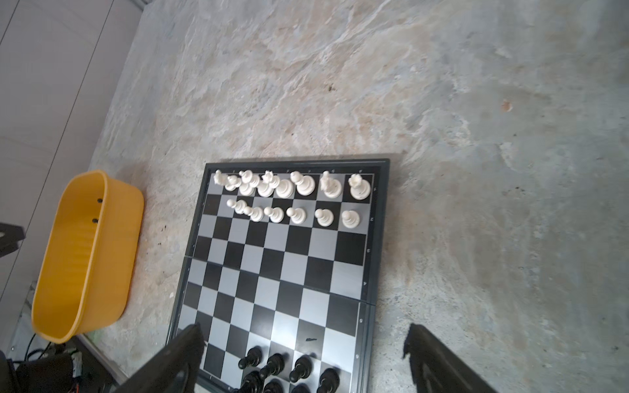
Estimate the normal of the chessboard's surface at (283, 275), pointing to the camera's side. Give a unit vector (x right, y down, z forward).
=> x=-0.38, y=-0.26, z=-0.89
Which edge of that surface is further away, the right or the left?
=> Left.
